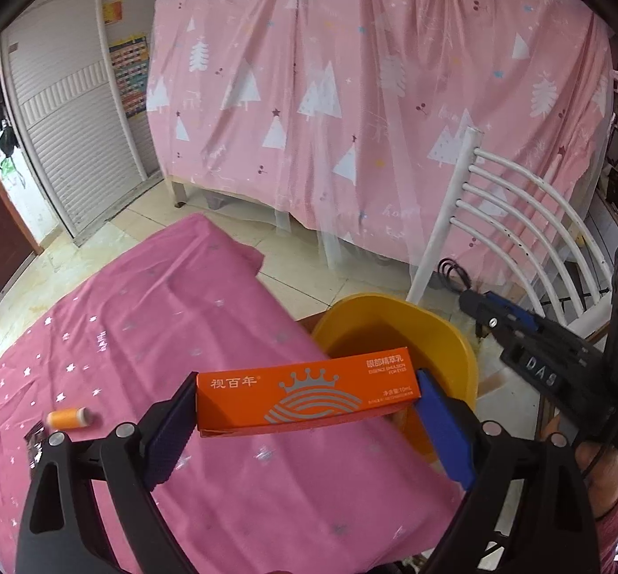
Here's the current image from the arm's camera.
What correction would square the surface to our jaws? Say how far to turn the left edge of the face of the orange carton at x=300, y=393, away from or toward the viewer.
turn it away from the viewer by 2°

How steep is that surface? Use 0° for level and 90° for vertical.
5°

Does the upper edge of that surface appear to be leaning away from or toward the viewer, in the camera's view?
away

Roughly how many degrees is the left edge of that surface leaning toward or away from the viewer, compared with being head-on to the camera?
toward by 2°

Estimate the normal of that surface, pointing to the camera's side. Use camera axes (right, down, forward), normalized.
x=0.06, y=-0.57, z=-0.82

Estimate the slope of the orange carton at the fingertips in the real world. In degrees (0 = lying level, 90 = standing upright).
4°

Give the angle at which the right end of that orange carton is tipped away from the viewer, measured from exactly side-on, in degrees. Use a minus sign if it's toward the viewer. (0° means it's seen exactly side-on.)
6

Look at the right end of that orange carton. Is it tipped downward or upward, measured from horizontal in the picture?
up

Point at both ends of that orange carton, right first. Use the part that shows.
x=416, y=373 and x=194, y=408

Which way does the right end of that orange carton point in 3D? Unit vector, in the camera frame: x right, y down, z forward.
x=0.98, y=-0.11, z=0.15

